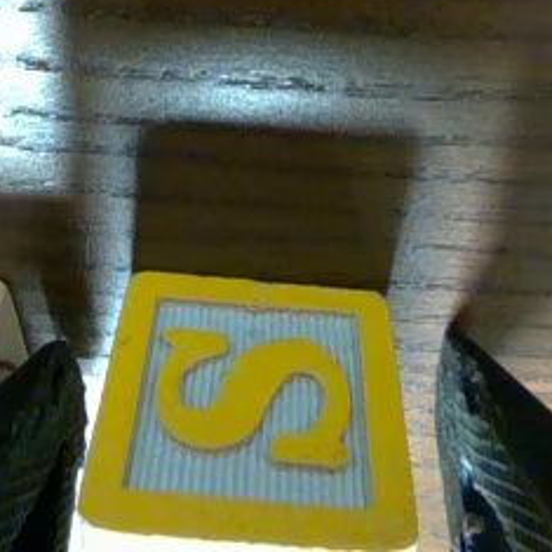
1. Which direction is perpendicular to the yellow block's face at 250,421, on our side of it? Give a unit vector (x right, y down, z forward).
x=0.10, y=-0.65, z=-0.75
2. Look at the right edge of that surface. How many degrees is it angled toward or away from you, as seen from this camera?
5° away
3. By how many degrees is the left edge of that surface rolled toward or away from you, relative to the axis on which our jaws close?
4° toward
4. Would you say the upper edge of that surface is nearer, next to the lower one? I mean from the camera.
no
